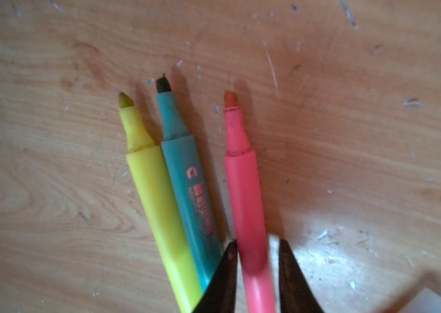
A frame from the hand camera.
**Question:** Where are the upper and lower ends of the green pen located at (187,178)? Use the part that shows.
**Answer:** (159,75) and (216,285)

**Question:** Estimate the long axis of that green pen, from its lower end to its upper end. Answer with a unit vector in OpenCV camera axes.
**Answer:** (-0.24, -0.96, -0.15)

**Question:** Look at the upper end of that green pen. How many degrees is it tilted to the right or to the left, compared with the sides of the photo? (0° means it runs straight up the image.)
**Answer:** 15° left

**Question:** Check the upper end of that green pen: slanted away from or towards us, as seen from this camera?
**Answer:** towards

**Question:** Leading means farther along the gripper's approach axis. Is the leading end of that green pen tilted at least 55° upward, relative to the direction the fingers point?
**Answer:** yes

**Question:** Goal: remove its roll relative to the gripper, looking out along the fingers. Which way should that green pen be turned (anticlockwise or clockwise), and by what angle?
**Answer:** turn it 13° clockwise

